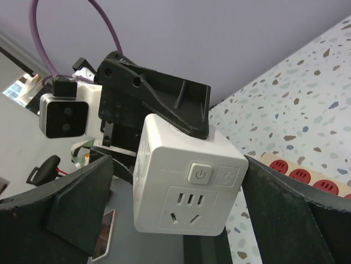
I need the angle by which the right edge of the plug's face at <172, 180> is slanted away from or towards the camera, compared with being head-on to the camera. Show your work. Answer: Normal (right, down, forward): (0.11, 0.27, -0.96)
Result: 6 degrees away
